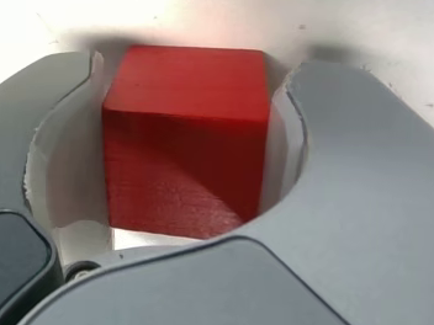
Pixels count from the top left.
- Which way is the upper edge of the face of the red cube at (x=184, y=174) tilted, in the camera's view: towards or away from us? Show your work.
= Normal (right, down, forward): [-0.01, 0.55, -0.84]
Result: Towards
